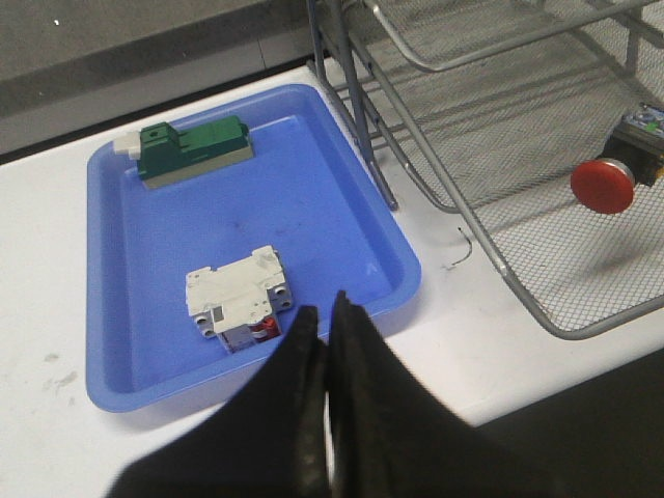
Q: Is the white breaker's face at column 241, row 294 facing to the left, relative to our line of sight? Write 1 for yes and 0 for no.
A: 1
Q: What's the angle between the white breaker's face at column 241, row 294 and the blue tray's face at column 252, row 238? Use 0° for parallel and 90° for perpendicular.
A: 1 degree
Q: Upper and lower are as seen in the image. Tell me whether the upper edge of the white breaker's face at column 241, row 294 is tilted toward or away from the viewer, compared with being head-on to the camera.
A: away
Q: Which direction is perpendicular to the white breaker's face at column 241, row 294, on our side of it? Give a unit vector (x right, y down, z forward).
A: x=-0.14, y=-0.62, z=-0.77
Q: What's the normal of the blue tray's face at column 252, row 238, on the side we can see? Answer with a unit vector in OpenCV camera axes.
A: x=-0.15, y=-0.62, z=-0.77
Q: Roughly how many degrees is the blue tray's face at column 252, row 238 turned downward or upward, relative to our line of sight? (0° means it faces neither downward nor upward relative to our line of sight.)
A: 42 degrees up
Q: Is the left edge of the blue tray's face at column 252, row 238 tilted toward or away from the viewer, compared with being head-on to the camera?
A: away
